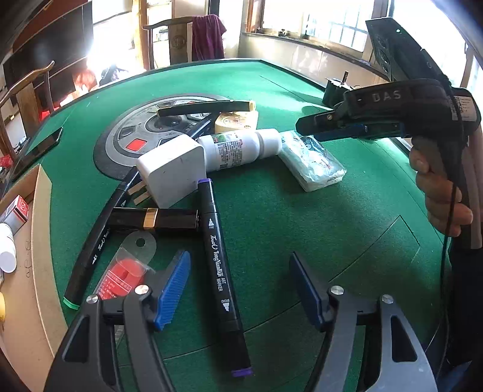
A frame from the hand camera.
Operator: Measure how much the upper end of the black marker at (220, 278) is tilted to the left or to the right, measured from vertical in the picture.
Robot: To the left by 12°
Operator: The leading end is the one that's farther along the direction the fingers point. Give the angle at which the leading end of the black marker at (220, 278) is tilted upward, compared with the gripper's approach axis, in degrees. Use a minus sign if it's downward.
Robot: 43
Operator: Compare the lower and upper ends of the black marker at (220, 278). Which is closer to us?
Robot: The lower end
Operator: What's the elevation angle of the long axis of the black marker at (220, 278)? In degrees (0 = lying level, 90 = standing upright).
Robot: 3°
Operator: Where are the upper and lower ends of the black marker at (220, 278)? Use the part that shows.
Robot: (203, 178) and (243, 375)
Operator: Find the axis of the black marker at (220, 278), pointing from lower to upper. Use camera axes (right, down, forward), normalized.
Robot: x=-0.22, y=-0.81, z=0.54
